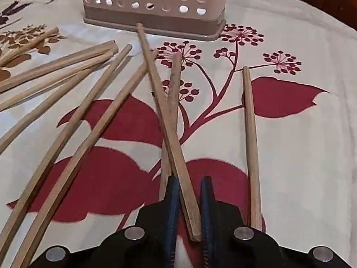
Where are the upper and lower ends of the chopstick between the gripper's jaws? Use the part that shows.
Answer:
x=140, y=22 and x=201, y=240
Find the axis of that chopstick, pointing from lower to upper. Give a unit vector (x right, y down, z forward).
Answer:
(-0.22, -0.71, 0.67)
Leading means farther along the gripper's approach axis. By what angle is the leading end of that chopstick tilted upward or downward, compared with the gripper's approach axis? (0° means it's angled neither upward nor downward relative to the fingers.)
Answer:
29 deg up
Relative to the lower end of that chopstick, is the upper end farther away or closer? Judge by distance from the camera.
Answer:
farther away
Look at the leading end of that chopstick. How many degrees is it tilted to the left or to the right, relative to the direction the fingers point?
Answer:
17 deg left
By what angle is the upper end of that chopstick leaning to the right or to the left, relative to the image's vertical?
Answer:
16 deg left
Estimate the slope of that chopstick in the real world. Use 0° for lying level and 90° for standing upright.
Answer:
3 deg
